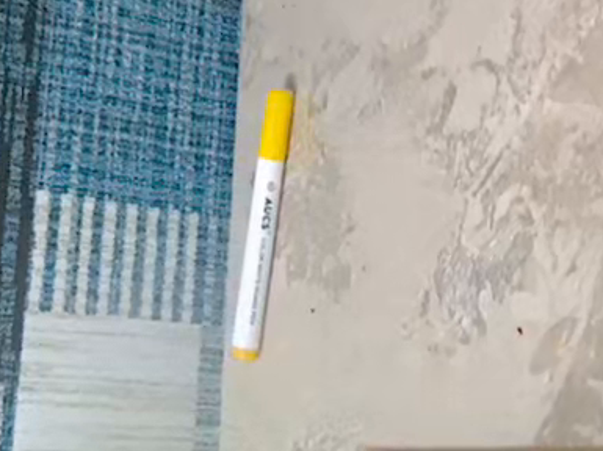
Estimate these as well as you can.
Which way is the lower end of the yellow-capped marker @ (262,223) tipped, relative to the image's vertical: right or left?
Left
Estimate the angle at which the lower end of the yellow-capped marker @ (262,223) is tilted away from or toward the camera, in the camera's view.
3° away
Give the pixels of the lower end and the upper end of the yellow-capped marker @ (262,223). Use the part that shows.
(243,359) and (282,87)
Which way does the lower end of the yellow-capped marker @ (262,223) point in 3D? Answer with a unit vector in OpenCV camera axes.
[-0.15, 0.99, 0.05]
